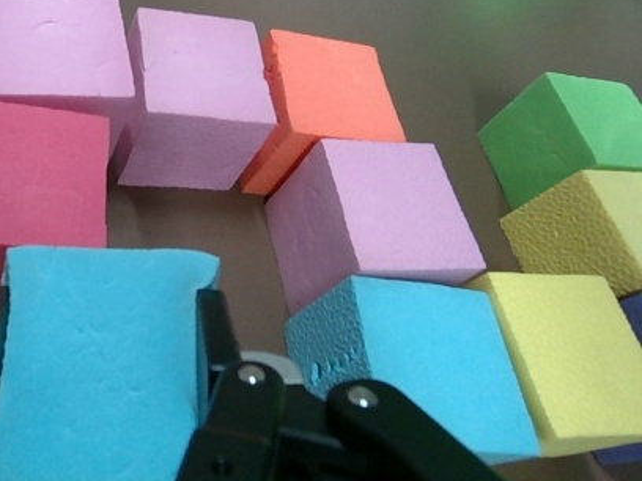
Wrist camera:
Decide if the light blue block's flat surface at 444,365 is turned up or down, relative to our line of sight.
up
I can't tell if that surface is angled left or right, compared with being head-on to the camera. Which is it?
right
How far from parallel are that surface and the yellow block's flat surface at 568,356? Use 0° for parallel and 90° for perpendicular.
1°
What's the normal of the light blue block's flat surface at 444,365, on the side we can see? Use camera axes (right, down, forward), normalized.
(0.46, -0.41, -0.79)
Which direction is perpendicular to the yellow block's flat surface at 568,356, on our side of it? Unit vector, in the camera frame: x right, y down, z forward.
(0.47, -0.40, -0.78)
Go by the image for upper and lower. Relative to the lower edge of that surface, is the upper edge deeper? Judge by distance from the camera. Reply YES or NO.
YES
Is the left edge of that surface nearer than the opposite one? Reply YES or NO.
YES
